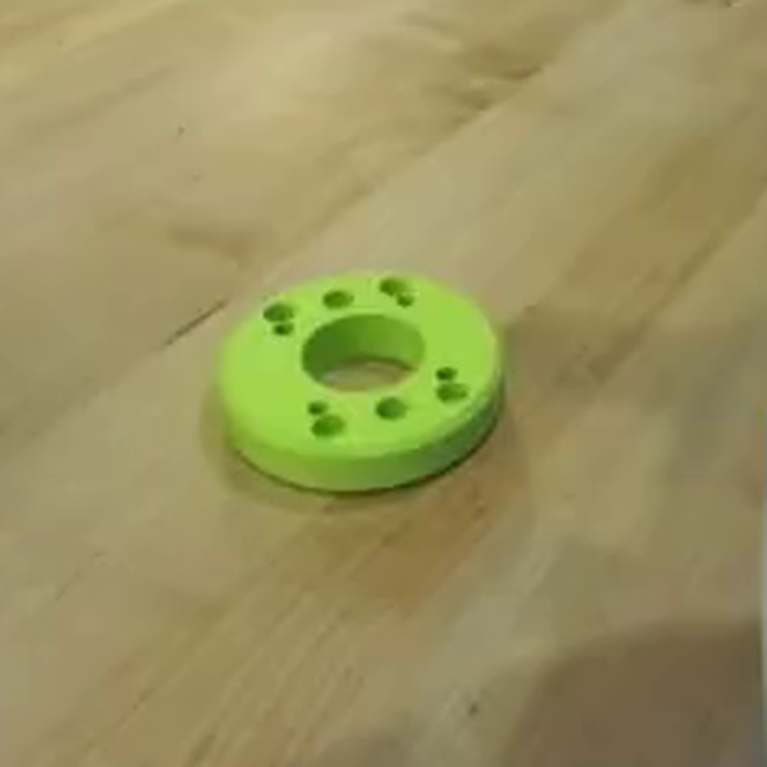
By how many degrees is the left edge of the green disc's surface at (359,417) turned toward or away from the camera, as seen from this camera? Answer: 7 degrees away
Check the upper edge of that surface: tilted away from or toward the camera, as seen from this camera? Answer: away
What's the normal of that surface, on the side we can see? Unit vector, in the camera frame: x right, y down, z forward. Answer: (-0.07, -0.73, -0.69)
